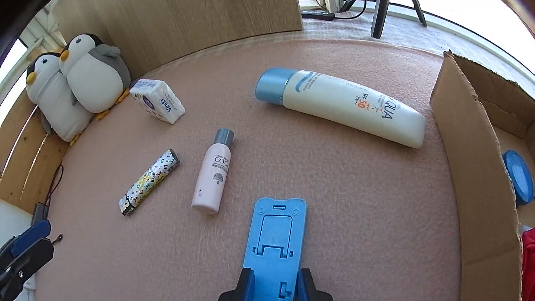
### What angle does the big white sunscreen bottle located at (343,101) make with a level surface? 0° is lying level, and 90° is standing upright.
2°

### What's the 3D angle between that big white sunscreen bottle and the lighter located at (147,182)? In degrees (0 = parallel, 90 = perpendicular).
67°

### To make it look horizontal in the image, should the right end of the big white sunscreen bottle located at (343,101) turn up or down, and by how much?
turn it 18° up

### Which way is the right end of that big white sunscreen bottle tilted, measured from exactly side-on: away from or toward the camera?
toward

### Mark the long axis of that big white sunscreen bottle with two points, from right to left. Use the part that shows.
(425,136) and (255,82)

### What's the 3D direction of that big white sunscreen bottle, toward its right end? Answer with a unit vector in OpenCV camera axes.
(0.84, 0.30, -0.46)

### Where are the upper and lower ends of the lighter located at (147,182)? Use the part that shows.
(176,154) and (121,212)

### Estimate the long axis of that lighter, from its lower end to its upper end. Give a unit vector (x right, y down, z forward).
(0.78, -0.60, 0.18)

